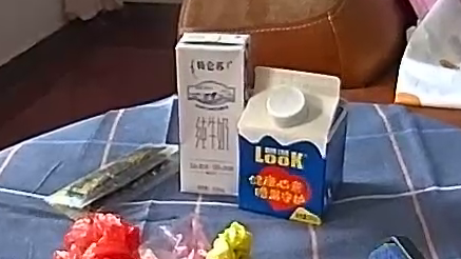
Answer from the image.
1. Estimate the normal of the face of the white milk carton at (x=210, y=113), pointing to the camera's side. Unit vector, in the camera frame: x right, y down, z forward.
(-0.19, 0.41, -0.89)
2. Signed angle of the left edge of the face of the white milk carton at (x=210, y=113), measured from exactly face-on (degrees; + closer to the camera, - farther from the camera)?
-13
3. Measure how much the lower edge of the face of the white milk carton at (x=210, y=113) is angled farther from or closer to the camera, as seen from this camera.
Farther by 23 deg.
